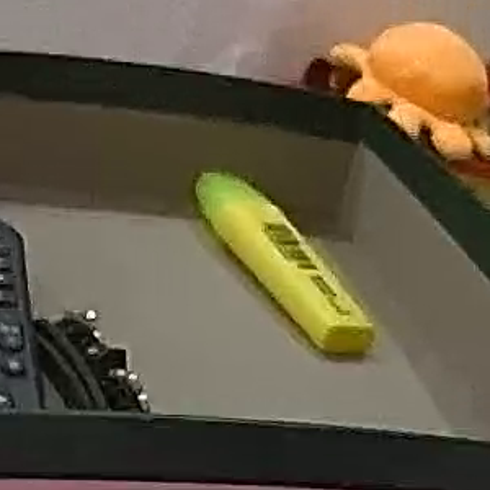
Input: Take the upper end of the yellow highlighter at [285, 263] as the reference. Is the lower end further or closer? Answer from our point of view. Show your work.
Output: Ends: lower [362, 356]; upper [204, 174]
Axis, upper to lower (right, down, forward): (0.45, 0.54, -0.72)
Result: closer
